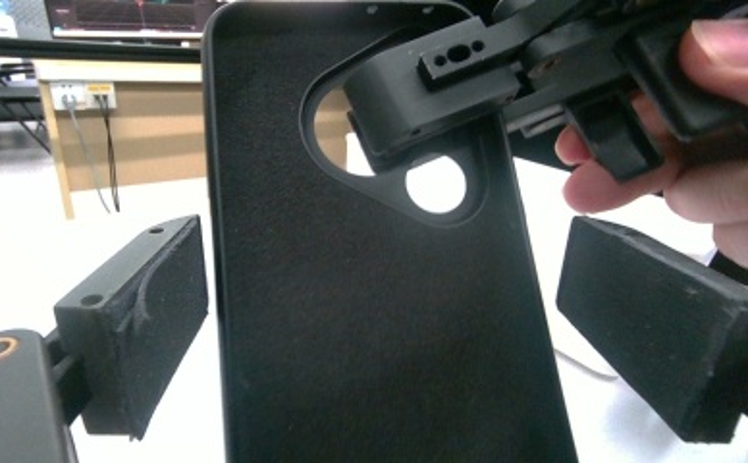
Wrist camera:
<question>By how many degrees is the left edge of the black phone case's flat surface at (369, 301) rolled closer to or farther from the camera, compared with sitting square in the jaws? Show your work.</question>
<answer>Normal (right, down, forward): x=0.19, y=-0.28, z=-0.94
Line between the fingertips: x=1.00, y=0.00, z=0.08
Result: Closer by 7 degrees.</answer>
